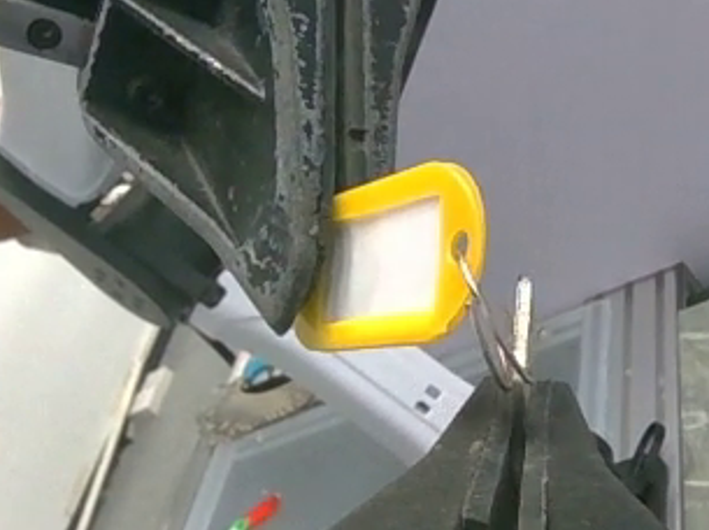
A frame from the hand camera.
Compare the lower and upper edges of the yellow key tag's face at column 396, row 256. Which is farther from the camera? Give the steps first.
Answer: Normal (right, down, forward): (-0.85, -0.12, -0.52)
Result: Upper
